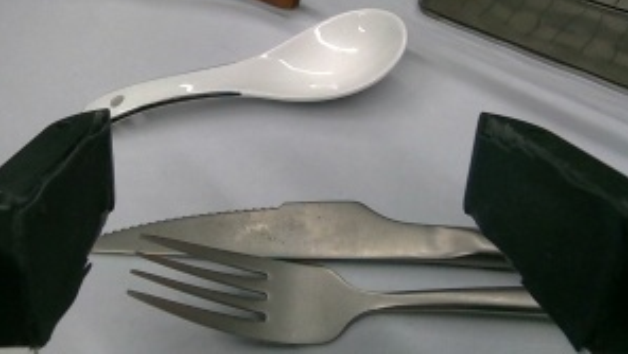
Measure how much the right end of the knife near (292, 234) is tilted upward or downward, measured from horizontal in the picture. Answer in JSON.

{"direction": "down", "degrees": 3}

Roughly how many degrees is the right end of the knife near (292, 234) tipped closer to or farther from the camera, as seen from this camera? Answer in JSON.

{"direction": "closer", "degrees": 5}

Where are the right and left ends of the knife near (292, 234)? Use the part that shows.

(508, 243) and (95, 224)

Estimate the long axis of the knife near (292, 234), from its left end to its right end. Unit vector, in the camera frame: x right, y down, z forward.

[1.00, 0.01, -0.04]

